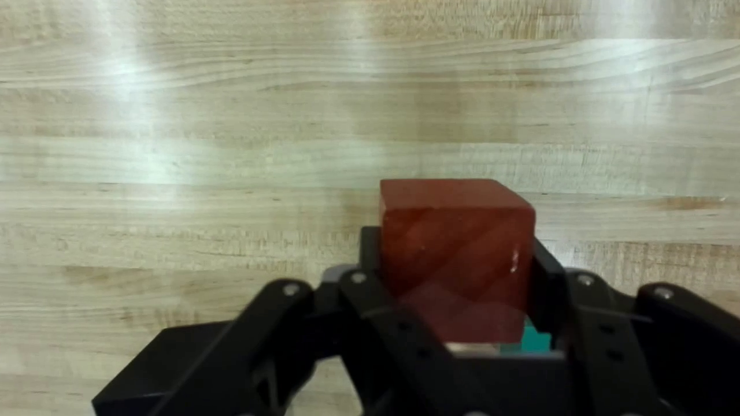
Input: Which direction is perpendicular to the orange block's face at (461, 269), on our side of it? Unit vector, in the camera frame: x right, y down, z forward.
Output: [-0.01, 0.19, -0.98]
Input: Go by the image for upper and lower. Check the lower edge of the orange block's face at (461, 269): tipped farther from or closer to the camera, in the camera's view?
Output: farther
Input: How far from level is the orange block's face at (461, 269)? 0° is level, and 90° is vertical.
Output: 4°
